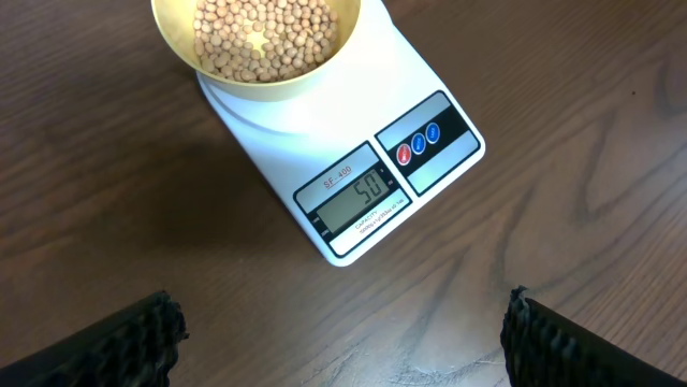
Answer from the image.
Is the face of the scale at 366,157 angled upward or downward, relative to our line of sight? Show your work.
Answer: Normal (right, down, forward): [0.20, -0.11, -0.97]
Result: Up
